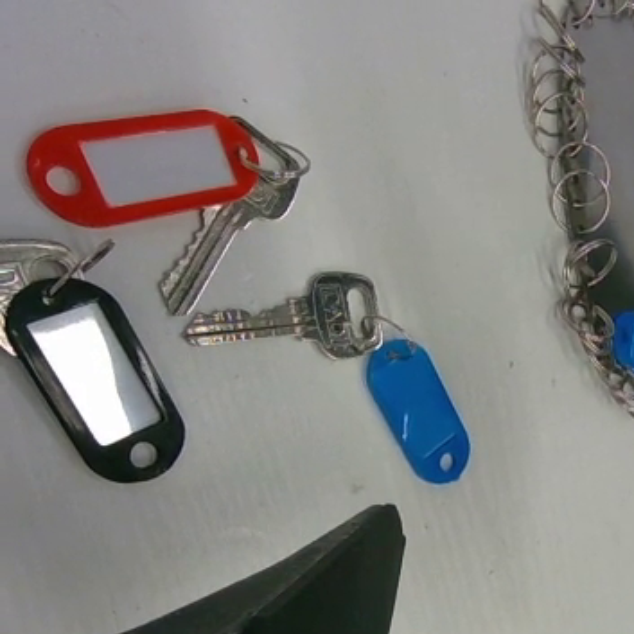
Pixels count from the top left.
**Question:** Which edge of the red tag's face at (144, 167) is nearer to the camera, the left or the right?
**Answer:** Left.

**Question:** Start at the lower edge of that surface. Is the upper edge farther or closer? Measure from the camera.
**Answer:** Farther.

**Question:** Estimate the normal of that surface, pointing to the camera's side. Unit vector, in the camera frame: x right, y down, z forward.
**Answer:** [0.37, -0.08, -0.92]

